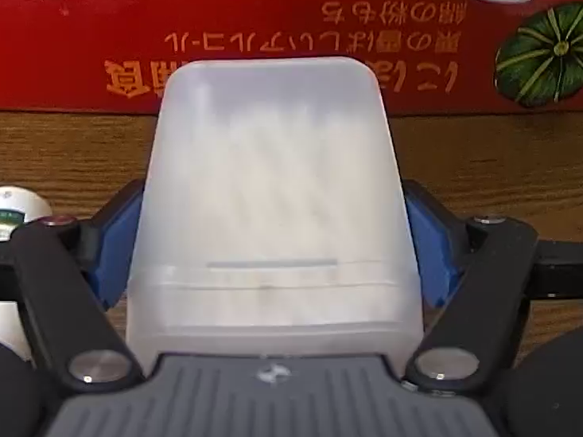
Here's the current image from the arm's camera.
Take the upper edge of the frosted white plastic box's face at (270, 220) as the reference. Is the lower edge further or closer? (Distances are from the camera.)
Closer
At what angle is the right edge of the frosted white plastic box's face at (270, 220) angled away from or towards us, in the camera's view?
Away by 1°
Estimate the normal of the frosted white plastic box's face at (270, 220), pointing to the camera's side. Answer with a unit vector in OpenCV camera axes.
x=0.04, y=-0.57, z=-0.82
